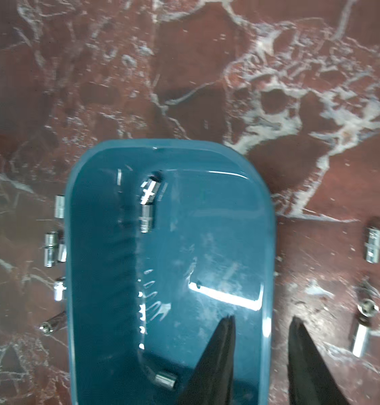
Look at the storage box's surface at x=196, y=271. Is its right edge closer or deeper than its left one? closer
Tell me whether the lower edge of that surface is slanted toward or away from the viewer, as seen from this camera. away
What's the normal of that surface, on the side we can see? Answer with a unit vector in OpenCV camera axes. x=-0.50, y=0.10, z=-0.86
